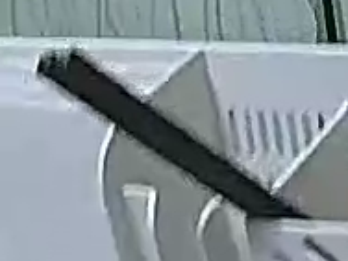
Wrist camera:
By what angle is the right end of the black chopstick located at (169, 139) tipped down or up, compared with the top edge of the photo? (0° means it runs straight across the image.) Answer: 35° down
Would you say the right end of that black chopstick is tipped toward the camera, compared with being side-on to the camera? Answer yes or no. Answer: No
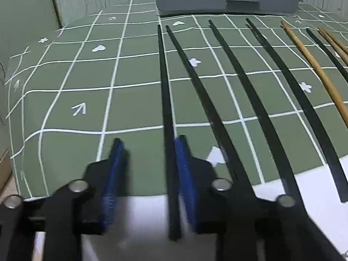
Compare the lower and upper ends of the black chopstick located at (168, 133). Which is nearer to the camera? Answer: Lower
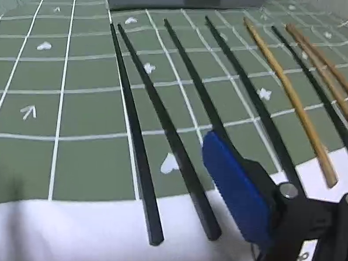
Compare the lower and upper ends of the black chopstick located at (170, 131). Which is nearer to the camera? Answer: Lower
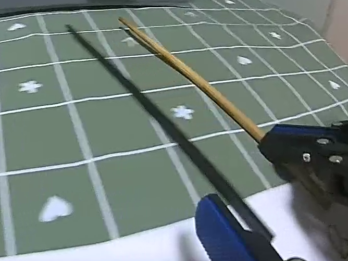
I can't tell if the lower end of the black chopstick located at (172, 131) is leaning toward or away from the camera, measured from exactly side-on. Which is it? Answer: Toward
